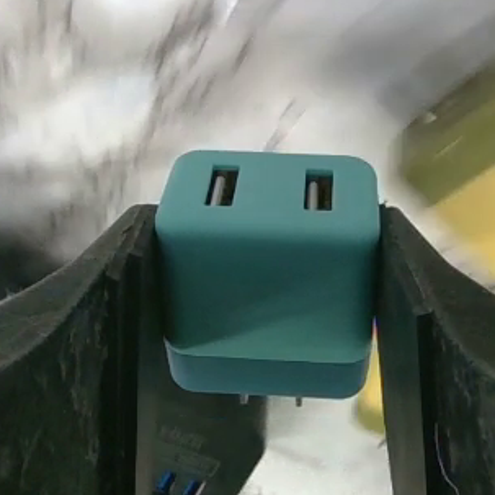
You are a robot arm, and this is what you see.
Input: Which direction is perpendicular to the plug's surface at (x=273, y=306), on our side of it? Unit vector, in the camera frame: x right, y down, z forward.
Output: (-0.09, 0.52, -0.85)
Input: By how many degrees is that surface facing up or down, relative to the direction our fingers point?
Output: 27° up
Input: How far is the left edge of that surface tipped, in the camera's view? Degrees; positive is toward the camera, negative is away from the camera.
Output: -4
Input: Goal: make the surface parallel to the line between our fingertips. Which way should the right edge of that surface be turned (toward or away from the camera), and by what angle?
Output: turn it 2° away from the camera
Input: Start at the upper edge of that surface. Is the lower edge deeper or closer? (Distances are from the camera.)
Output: deeper
